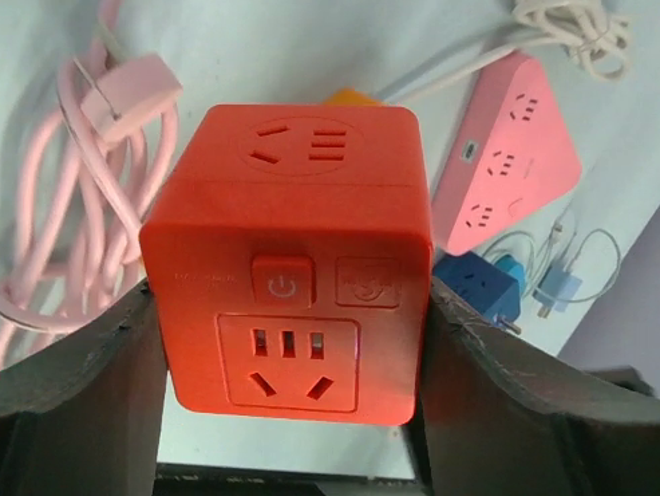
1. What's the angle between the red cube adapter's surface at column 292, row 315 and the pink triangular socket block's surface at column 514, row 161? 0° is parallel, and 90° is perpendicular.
31 deg
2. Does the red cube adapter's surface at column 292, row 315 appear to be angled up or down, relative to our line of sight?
Down
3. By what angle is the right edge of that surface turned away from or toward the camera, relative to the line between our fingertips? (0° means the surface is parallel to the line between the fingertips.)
5 deg toward
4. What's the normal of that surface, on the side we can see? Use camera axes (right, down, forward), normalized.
(-0.05, 0.55, -0.83)
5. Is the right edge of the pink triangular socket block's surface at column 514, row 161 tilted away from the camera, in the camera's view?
Yes
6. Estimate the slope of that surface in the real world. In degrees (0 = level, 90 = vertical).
12 deg
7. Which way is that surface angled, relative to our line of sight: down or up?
Down
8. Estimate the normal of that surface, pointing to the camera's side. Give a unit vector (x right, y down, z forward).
(0.46, 0.45, -0.76)
